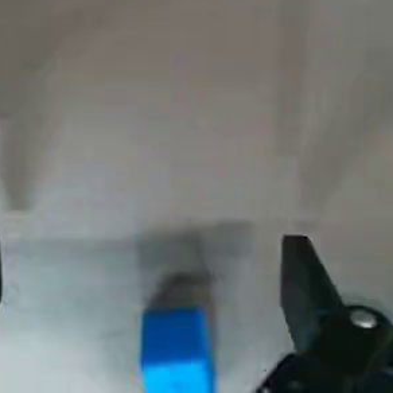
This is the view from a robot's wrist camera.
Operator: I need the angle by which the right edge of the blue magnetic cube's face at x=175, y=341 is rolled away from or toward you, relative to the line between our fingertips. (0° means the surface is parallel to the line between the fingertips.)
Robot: 5° toward
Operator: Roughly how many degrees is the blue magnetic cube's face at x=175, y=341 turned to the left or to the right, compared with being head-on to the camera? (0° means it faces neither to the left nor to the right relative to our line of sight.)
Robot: 8° left
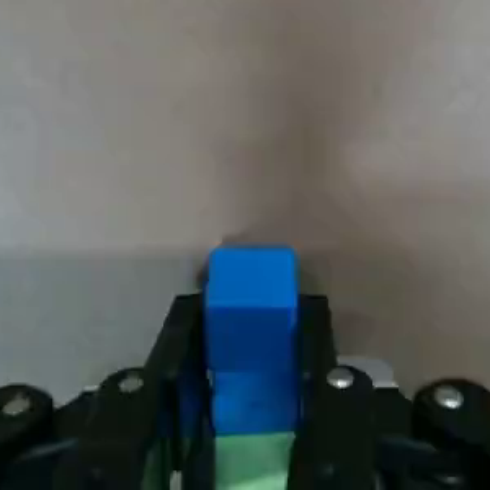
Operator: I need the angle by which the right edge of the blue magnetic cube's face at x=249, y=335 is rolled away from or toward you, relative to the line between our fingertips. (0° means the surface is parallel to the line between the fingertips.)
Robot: 0°
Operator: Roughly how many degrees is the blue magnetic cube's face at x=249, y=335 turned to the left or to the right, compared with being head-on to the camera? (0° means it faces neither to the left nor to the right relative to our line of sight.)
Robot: 4° left
